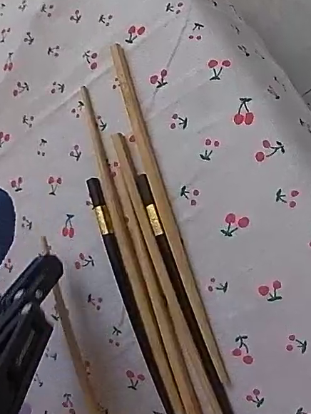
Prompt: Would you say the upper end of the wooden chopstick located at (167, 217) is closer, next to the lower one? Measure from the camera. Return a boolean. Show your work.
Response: Ends: upper (115, 43); lower (227, 385)
Axis, lower to upper (right, down, forward): (-0.29, -0.94, 0.20)
Result: false

